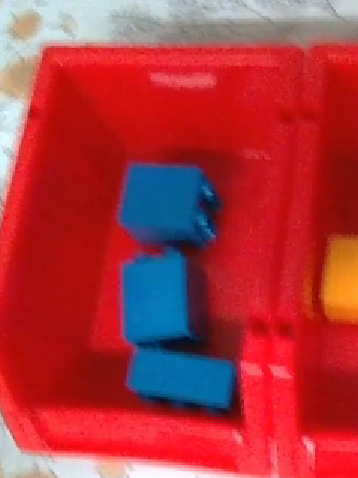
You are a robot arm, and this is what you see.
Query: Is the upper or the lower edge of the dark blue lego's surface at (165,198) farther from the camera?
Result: The upper edge
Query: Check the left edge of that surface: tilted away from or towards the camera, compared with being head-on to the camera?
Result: Away from the camera
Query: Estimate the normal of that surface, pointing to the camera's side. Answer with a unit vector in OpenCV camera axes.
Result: x=-0.29, y=-0.34, z=-0.89
